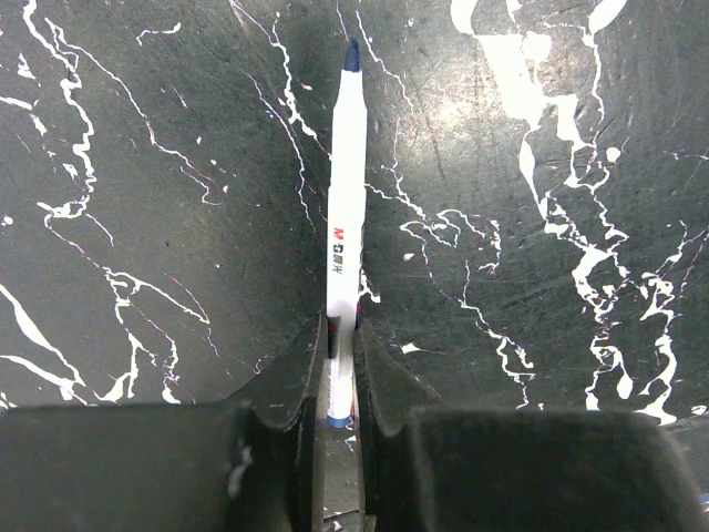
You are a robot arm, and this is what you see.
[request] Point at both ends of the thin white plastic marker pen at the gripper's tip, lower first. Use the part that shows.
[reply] (337, 427) and (351, 39)
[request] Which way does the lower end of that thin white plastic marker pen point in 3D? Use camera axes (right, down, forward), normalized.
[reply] [-0.04, 0.84, 0.54]
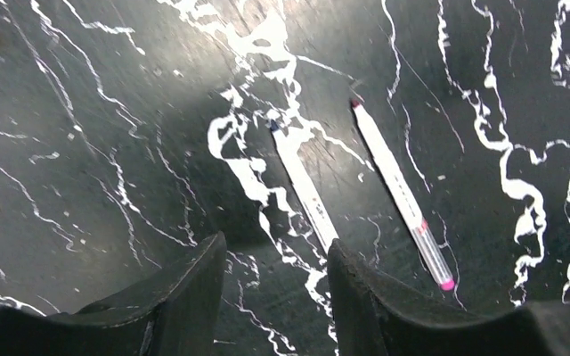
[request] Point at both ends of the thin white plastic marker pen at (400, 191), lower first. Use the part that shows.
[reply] (449, 290) and (354, 98)
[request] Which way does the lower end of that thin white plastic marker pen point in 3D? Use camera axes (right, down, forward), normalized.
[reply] [0.51, 0.82, 0.26]
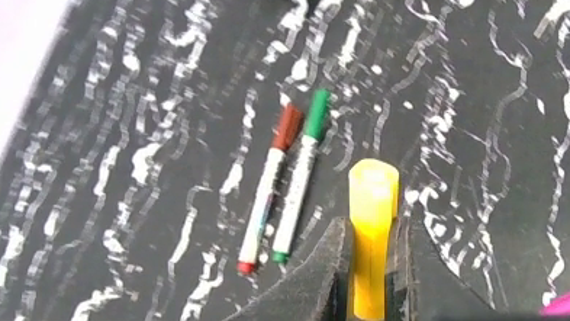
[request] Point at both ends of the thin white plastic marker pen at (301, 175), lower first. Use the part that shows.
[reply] (278, 262) and (323, 89)
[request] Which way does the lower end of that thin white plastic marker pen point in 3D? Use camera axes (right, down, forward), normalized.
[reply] [-0.25, 0.94, -0.25]
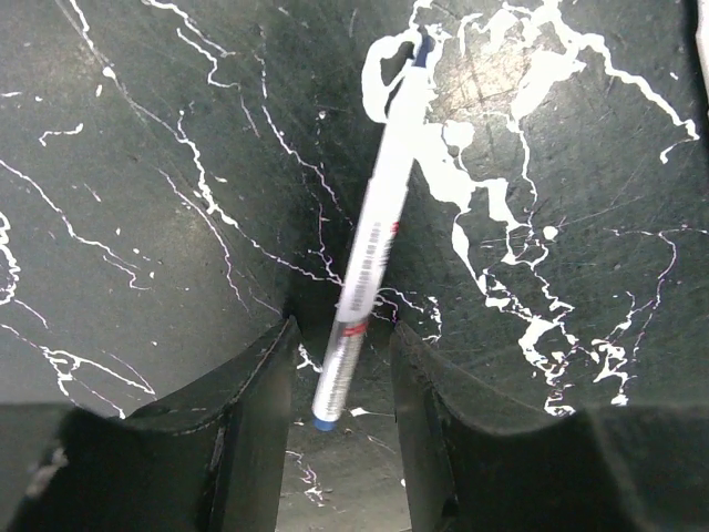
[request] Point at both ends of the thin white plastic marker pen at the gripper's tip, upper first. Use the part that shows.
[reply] (428, 35) and (321, 430)
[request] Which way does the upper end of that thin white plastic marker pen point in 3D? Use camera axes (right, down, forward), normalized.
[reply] [0.21, -0.85, -0.49]
